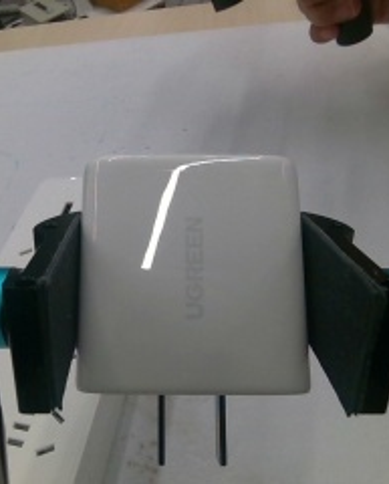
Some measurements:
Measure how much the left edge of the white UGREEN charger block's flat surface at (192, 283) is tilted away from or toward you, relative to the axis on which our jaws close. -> 3 degrees away
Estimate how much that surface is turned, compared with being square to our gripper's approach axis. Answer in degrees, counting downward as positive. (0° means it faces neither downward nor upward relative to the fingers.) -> -27
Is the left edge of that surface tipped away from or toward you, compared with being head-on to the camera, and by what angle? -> 3 degrees toward
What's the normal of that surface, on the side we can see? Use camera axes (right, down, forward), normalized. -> [0.05, -0.16, -0.99]
